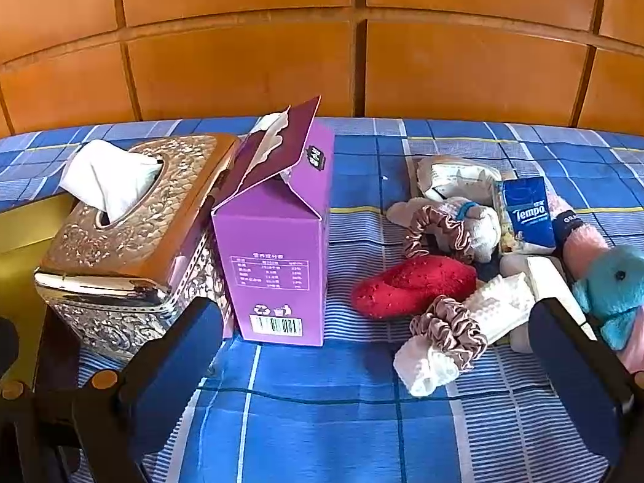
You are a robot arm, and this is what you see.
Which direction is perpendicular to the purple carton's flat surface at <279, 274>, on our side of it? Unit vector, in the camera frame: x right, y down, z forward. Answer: (-0.06, 0.65, -0.76)
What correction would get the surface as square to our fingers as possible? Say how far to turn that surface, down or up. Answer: Turn it 18° up
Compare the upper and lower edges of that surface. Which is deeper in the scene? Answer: Lower
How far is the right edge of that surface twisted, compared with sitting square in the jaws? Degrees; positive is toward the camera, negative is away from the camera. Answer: -3
